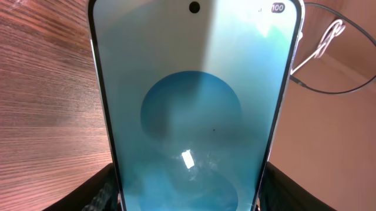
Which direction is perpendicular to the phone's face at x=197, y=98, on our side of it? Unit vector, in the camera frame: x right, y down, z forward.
(0.02, 0.37, -0.93)

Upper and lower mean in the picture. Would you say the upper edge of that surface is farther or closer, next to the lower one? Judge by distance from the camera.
Closer.

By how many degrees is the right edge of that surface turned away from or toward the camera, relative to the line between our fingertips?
Away from the camera by 2 degrees.

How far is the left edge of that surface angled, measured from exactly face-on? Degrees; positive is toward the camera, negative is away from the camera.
4

